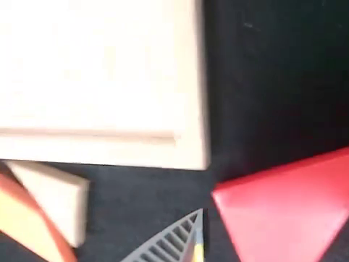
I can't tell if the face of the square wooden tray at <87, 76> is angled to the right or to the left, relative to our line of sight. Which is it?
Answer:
Left
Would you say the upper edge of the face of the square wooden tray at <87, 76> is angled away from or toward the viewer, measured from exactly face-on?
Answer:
Toward
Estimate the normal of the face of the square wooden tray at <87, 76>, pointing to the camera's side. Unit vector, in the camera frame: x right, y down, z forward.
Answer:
[-0.36, 0.28, -0.89]
